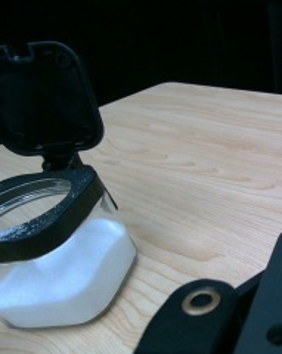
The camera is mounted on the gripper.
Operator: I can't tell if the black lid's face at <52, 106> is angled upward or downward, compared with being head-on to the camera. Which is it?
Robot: down
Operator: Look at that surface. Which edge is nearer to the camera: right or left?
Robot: right
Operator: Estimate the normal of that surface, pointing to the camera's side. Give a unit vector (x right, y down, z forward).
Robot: (-0.34, 0.36, -0.87)
